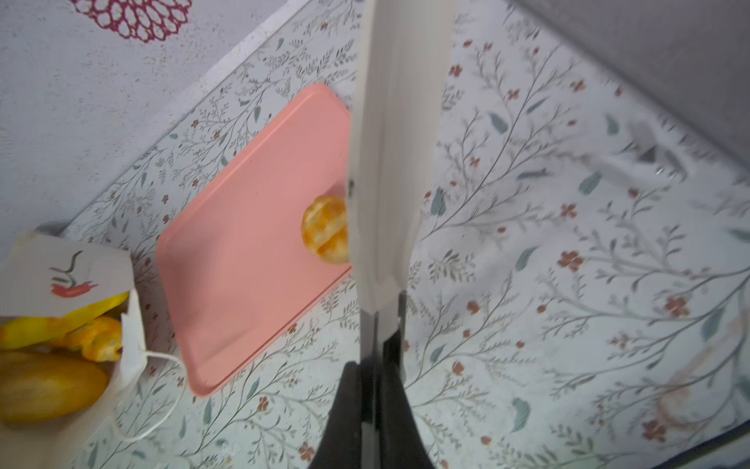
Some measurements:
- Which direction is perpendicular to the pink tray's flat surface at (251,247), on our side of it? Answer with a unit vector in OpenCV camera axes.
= [-0.29, -0.23, -0.93]
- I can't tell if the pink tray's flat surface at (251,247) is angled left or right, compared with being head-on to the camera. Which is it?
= Left
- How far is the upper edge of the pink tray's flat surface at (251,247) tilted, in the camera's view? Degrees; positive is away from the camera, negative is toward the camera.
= 15
